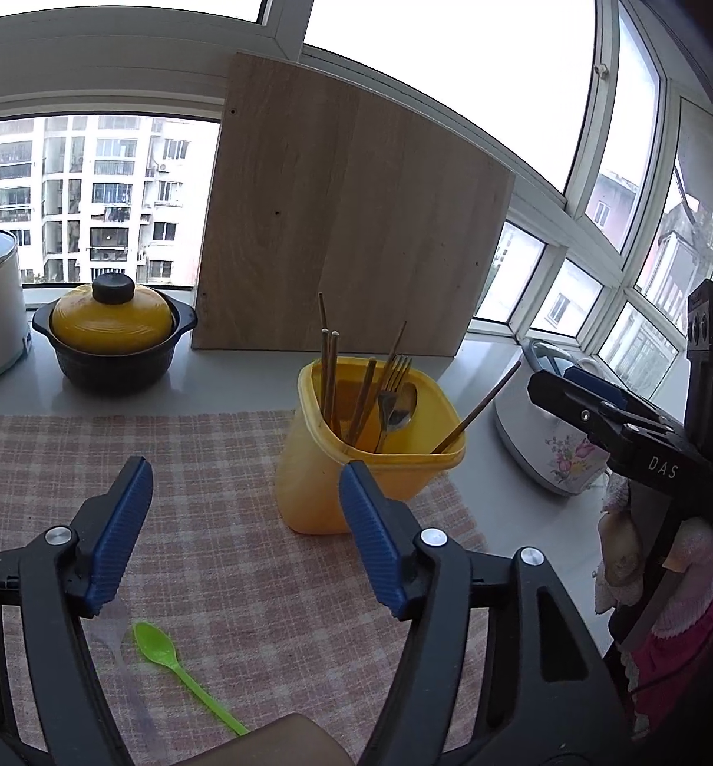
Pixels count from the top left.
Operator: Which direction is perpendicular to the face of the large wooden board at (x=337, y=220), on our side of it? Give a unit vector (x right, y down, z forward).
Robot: [0.48, 0.57, -0.67]
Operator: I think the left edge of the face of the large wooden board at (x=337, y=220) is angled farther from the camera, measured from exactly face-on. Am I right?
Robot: No
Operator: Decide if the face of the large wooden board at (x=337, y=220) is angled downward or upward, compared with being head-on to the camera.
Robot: Down
